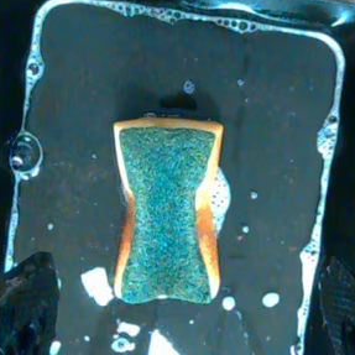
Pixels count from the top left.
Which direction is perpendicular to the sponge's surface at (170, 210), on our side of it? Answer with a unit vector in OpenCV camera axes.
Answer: [0.03, 0.14, -0.99]
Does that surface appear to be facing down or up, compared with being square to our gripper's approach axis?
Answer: up
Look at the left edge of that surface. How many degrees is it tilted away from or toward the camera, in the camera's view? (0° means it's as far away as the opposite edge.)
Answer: 1 degree toward the camera
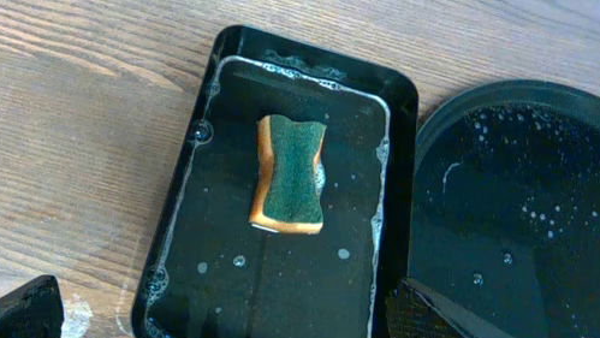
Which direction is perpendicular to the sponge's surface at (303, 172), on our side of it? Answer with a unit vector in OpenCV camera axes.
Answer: [0.28, -0.33, -0.90]
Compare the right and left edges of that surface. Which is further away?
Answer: the right edge
